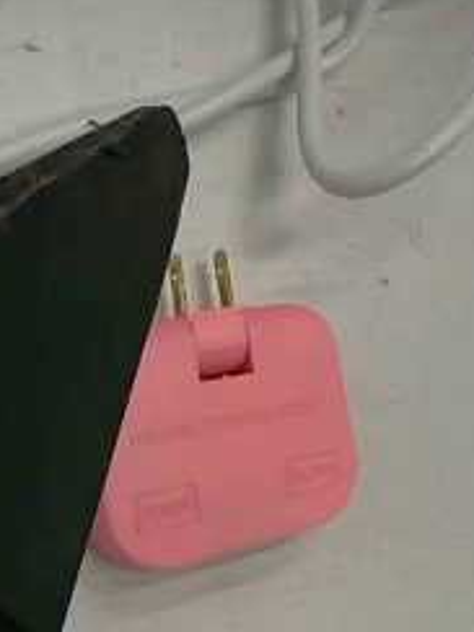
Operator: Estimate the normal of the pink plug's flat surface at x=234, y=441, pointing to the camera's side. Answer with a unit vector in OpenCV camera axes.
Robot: x=0.37, y=-0.22, z=-0.90
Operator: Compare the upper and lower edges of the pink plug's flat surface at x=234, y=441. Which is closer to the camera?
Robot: Lower
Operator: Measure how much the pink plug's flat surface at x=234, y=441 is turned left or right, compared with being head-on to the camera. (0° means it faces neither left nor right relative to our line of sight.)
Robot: 22° right
